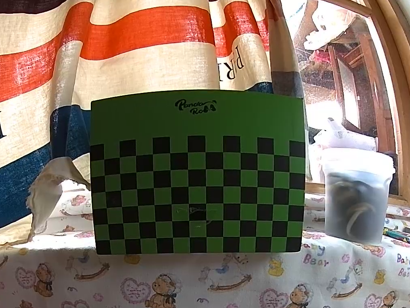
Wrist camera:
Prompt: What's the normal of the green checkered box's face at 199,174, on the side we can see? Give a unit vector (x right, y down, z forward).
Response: (0.03, -0.11, -0.99)

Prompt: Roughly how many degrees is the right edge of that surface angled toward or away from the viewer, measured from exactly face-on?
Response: 0 degrees

